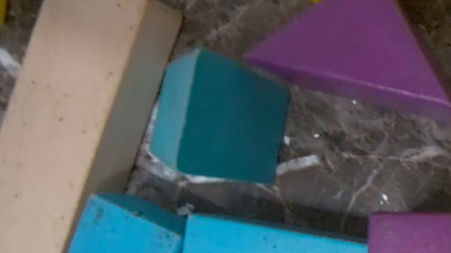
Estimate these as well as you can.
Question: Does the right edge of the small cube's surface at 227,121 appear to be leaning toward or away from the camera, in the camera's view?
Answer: Away.

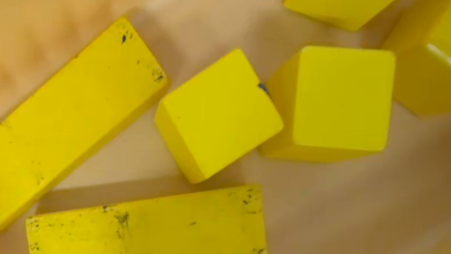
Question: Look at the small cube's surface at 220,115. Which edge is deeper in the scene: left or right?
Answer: Right.

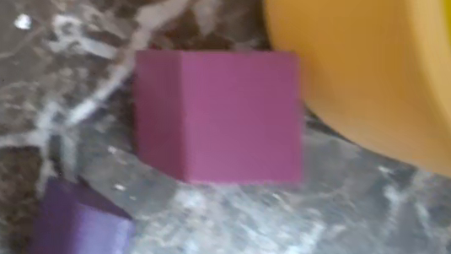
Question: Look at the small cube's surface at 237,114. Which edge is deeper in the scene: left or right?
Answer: Right.

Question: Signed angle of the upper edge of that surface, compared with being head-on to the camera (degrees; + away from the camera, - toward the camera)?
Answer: -6

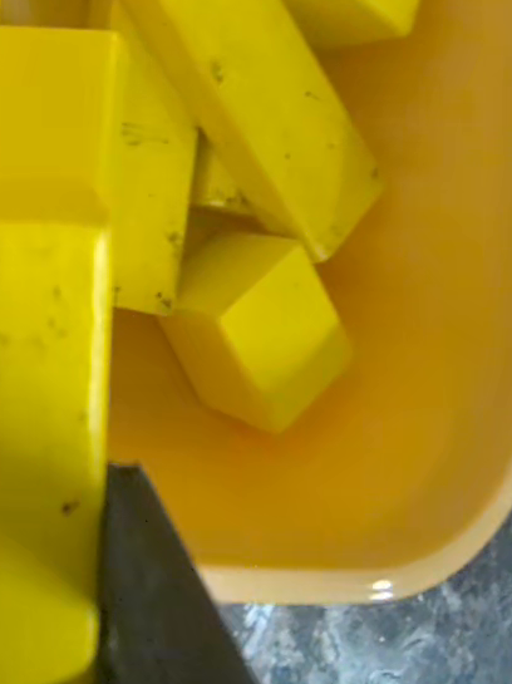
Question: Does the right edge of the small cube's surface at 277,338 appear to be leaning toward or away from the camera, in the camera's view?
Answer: Away.

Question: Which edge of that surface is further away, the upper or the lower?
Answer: Lower.

